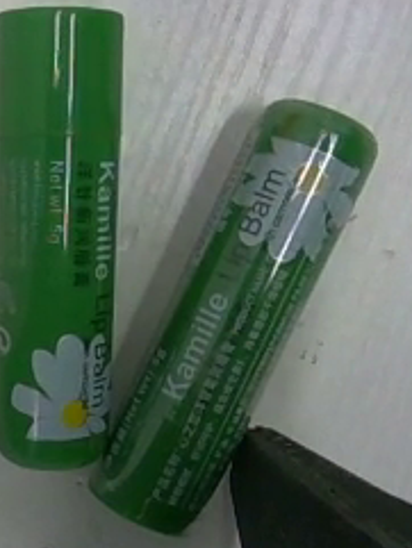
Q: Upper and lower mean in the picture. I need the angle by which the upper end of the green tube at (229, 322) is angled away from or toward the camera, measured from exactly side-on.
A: Toward by 3°
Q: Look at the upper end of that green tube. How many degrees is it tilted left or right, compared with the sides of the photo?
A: Right by 25°
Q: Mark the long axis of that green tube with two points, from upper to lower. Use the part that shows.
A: (327, 108) and (136, 522)
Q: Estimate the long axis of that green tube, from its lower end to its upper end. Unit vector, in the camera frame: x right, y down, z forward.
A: x=0.40, y=-0.92, z=-0.01
